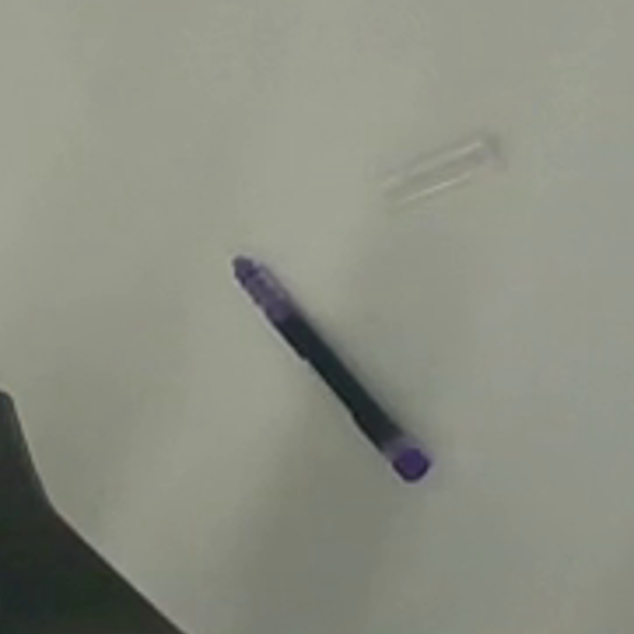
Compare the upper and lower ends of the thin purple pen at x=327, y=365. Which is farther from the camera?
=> The upper end.
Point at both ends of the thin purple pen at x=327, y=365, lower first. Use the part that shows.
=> x=423, y=477 and x=235, y=258
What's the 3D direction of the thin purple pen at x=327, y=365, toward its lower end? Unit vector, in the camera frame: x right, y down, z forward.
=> [0.48, 0.56, -0.67]
